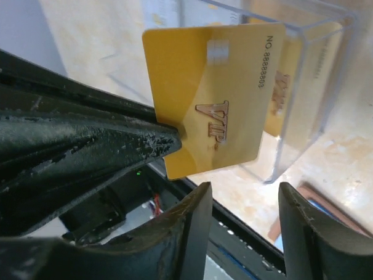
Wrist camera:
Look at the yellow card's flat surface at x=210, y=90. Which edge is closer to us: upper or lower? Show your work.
Normal (right, down, forward): [0.23, 0.65, -0.73]
Result: The upper edge.
